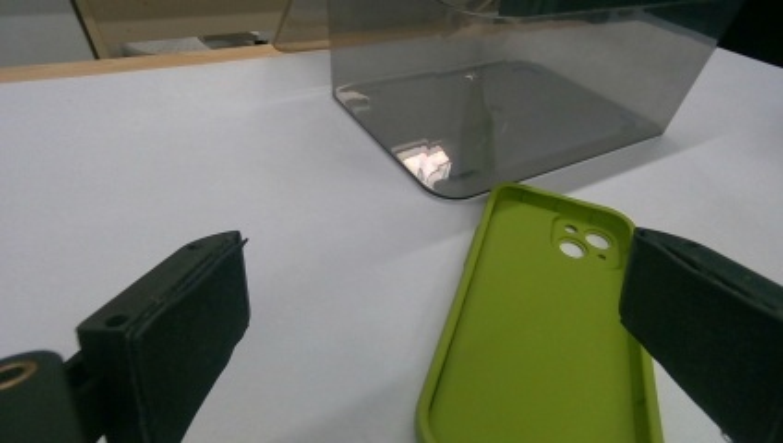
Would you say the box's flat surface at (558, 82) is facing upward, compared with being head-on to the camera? No.
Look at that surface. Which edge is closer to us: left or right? Left.
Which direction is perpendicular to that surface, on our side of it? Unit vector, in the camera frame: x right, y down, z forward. [0.48, 0.59, -0.65]
